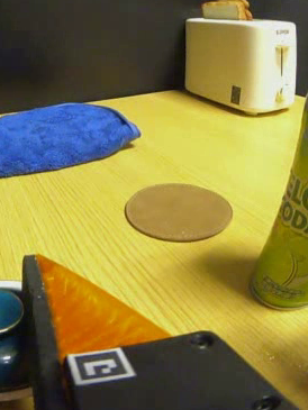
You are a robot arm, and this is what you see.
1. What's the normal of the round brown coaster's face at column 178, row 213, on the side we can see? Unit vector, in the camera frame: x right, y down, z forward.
x=0.08, y=-0.83, z=-0.55
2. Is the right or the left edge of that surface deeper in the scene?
The right edge
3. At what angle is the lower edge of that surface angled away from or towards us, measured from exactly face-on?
Towards us by 55 degrees
